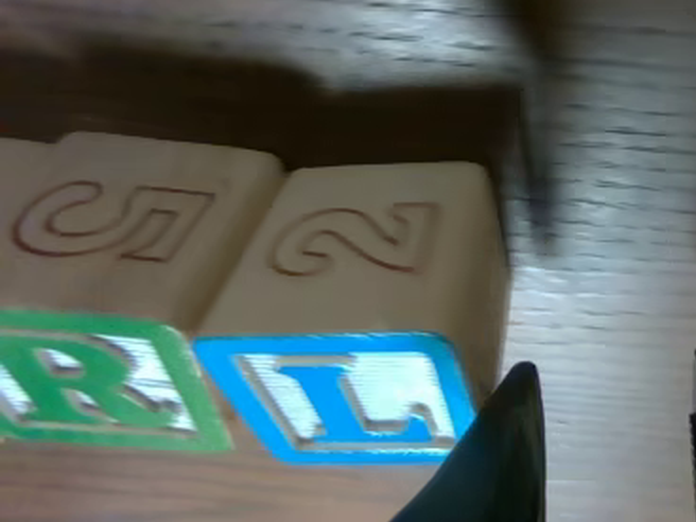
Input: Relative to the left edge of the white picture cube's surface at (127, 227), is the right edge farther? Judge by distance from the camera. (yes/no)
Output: no
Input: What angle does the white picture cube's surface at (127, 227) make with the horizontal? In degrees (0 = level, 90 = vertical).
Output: 82°
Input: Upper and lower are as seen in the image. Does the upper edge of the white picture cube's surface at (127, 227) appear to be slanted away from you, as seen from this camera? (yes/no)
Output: yes
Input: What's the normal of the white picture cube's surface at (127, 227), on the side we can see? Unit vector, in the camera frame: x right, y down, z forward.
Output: (-0.24, -0.58, -0.78)
